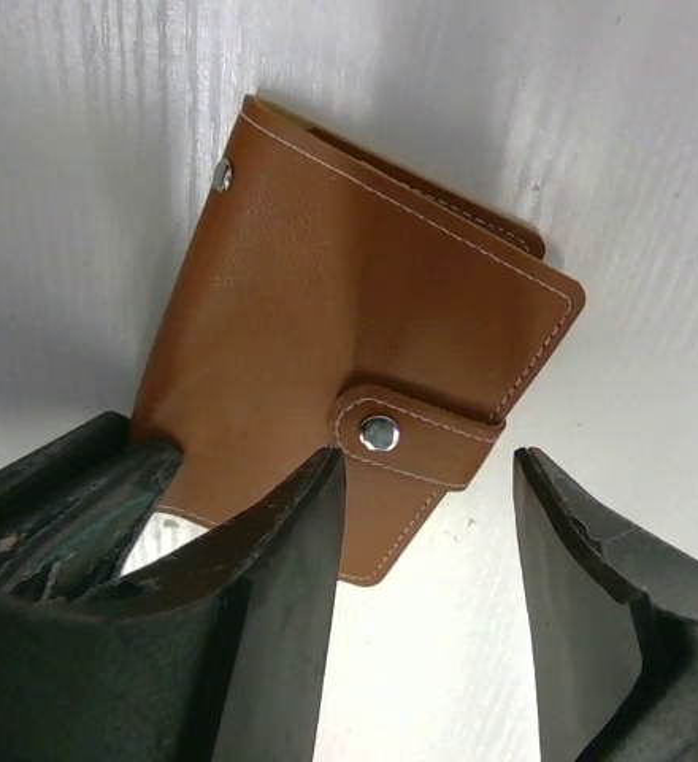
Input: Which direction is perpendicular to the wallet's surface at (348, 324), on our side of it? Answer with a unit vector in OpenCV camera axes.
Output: (-0.06, 0.45, -0.89)
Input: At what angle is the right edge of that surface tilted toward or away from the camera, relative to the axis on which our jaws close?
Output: 3° away from the camera
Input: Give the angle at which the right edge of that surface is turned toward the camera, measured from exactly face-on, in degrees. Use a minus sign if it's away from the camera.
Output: 4
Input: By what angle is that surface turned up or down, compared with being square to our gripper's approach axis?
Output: 24° up
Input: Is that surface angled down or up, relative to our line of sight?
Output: Down
